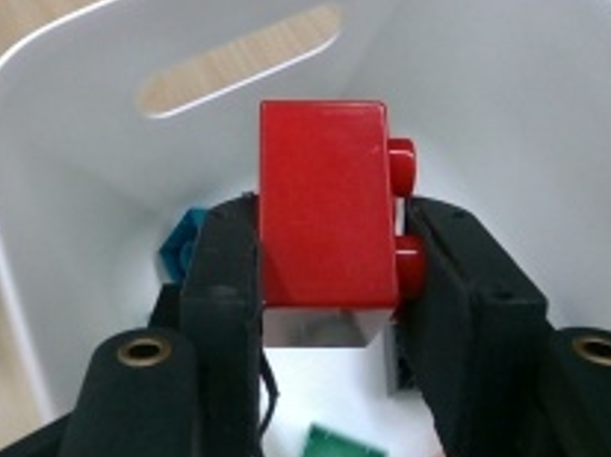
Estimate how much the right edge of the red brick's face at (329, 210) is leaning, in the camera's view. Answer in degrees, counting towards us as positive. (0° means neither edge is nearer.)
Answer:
-3
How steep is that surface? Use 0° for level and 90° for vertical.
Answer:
8 deg
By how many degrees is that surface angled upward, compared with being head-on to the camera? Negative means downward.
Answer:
17
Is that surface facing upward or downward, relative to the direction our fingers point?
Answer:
Up
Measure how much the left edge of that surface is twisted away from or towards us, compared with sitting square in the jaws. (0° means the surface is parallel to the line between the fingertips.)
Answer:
Away by 2 deg
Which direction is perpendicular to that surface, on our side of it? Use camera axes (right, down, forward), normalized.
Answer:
(0.02, -0.27, -0.96)
